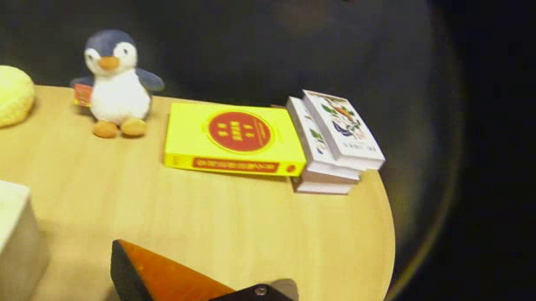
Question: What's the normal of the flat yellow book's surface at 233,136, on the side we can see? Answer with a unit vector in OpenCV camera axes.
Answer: x=0.24, y=-0.72, z=-0.66

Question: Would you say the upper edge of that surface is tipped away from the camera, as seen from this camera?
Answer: Yes

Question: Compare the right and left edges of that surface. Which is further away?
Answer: Right

